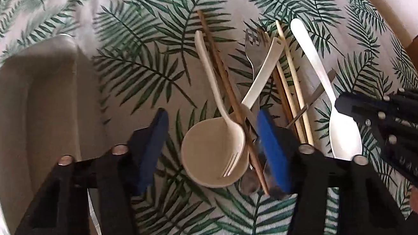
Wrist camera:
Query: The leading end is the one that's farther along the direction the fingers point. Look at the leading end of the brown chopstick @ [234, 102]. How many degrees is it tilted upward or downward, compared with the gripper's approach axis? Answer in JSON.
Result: {"direction": "up", "degrees": 36}
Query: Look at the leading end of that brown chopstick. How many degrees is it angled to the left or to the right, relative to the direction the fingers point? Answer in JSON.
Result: {"direction": "left", "degrees": 19}
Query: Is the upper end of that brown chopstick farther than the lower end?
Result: yes
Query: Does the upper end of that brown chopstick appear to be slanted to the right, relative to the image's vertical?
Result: no
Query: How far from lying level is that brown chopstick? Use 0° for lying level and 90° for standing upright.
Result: 9 degrees
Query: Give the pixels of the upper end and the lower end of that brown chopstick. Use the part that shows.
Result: [198, 9] and [268, 195]
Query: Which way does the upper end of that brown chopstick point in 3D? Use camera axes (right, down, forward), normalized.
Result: [-0.26, -0.89, 0.37]
